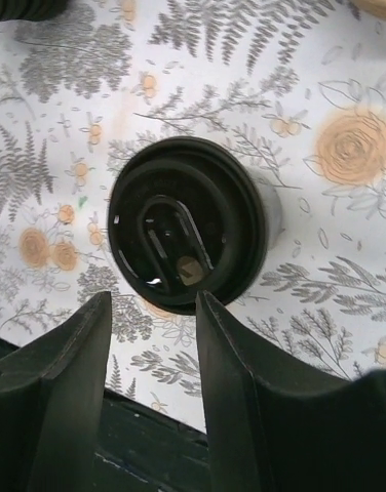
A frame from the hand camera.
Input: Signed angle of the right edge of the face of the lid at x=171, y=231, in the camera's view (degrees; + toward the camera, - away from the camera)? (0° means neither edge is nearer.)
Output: 28
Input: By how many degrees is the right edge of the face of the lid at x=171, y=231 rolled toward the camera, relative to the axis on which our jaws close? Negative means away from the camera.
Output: 29
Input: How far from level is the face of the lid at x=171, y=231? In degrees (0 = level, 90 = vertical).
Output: 5°
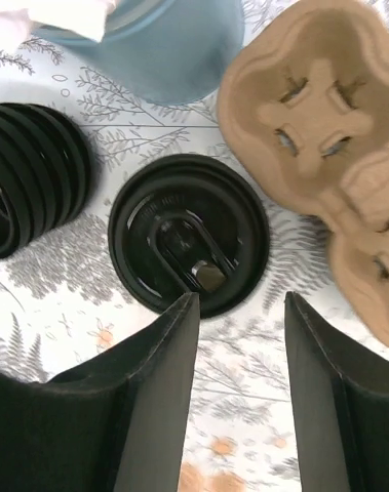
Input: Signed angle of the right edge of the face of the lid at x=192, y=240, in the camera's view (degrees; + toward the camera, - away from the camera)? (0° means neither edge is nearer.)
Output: 12
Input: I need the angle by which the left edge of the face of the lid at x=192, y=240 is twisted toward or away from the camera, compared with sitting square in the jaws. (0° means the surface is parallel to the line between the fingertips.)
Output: away from the camera by 4°
